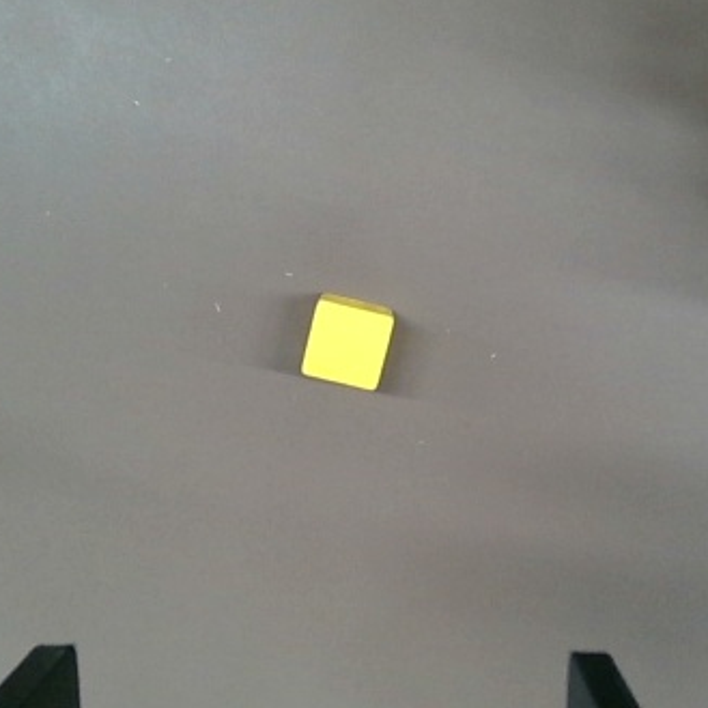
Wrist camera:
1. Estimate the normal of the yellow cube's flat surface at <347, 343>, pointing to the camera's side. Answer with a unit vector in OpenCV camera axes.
[-0.05, 0.15, -0.99]
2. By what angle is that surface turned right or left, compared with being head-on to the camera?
3° left.
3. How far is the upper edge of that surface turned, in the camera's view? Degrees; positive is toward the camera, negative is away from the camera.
8
